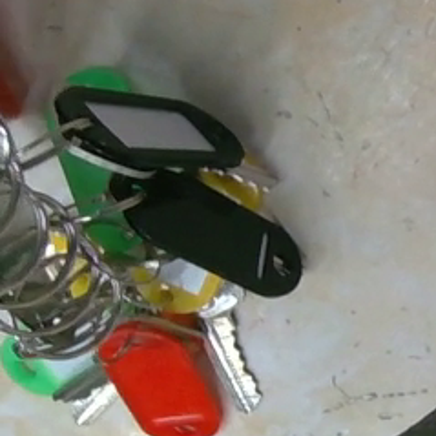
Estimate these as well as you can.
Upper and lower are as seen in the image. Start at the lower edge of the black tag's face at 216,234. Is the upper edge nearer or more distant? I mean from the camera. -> more distant
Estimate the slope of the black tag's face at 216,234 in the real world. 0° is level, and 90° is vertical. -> 75°
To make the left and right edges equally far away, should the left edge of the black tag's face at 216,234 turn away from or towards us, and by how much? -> turn it 38° away from us
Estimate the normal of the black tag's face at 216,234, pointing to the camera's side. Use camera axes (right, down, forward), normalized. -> [0.59, -0.29, -0.75]
